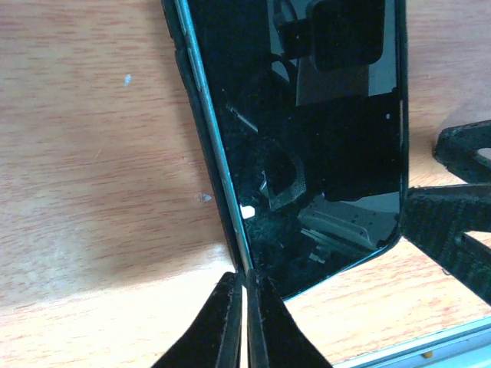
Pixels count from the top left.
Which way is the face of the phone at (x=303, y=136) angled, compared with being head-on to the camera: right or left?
right
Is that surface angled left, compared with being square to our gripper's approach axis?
nope
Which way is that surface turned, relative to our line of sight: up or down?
down
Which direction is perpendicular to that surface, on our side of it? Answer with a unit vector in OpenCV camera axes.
[0.31, 0.28, -0.91]
